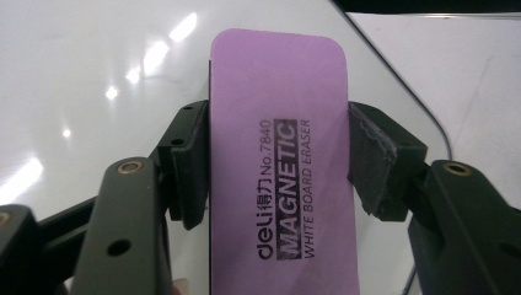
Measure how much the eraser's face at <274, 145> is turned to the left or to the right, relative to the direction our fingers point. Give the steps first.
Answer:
Normal (right, down, forward): x=0.15, y=-0.11, z=-0.98
Fingers: x=0.00, y=-0.30, z=0.95
Result: To the right by 10 deg.
